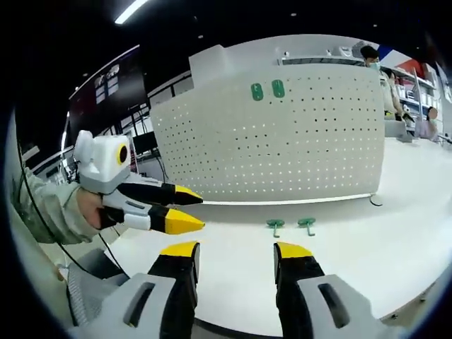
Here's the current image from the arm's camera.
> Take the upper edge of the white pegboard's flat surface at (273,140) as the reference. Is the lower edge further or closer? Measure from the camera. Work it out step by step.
Normal (right, down, forward): x=-0.35, y=0.39, z=-0.85
Result: further
